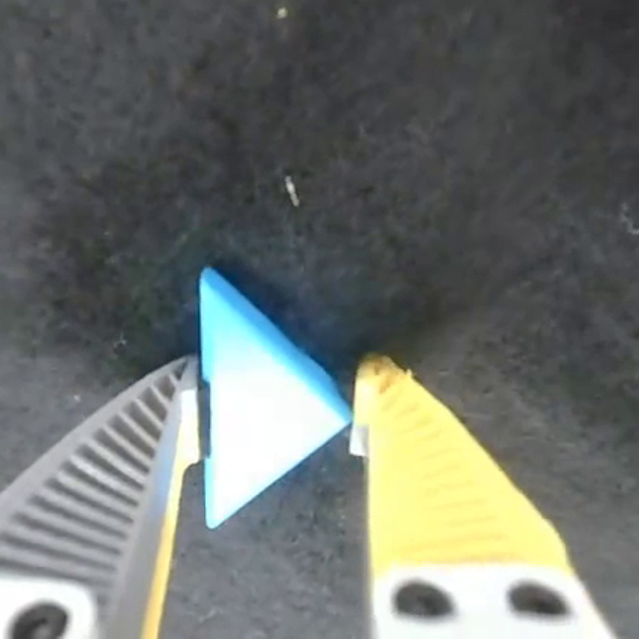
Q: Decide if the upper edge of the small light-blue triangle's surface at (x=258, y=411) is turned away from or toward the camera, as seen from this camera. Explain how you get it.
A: Normal (right, down, forward): x=-0.03, y=0.45, z=-0.89
Result: Toward
